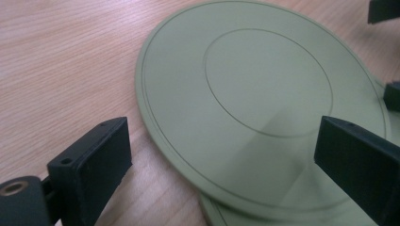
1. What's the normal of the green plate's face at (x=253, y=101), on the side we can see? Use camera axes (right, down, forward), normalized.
x=0.14, y=-0.45, z=-0.88
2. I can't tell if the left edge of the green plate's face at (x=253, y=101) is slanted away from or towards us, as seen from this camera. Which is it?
towards us
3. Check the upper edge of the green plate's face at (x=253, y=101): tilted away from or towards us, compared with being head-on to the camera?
away from us
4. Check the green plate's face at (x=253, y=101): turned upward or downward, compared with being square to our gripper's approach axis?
upward
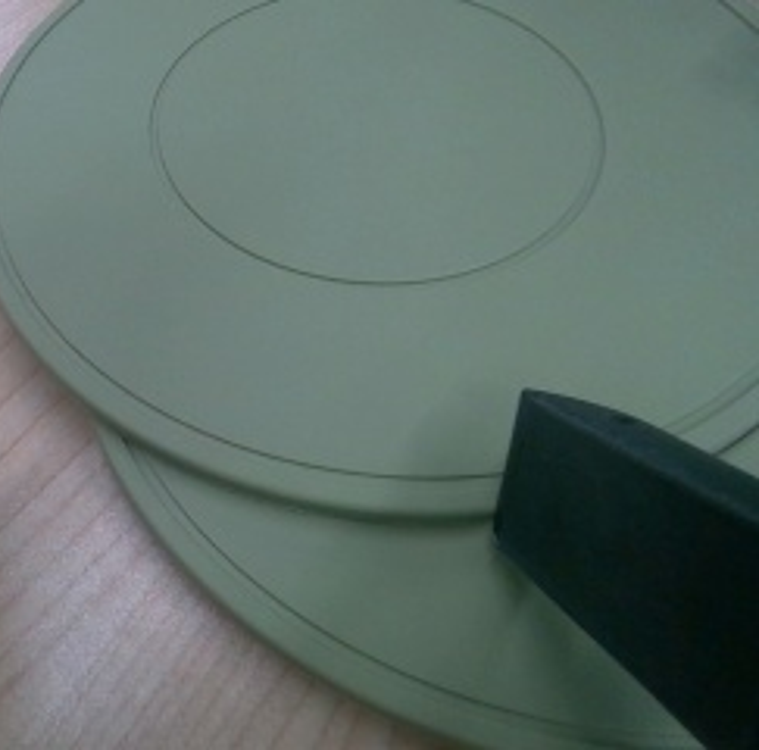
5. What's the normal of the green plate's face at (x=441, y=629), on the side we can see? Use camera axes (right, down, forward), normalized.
x=0.26, y=-0.43, z=-0.86
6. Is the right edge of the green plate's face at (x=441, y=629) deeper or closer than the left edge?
deeper
